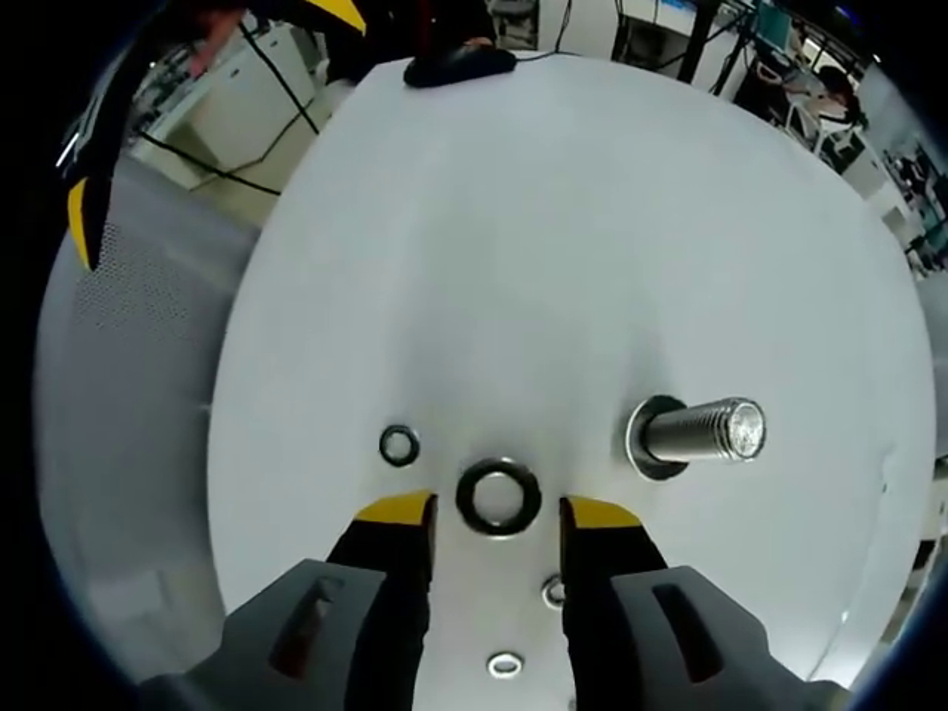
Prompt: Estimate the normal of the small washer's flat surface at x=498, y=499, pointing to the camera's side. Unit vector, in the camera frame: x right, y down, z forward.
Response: x=-0.10, y=-0.26, z=-0.96

